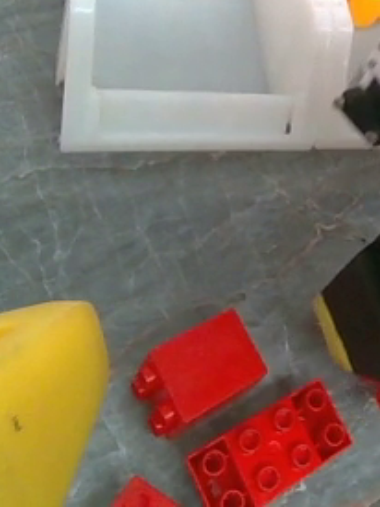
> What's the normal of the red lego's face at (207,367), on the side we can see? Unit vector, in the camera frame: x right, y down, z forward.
(0.18, -0.40, -0.90)
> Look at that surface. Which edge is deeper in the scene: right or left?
the right edge
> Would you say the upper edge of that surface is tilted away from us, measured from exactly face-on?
yes
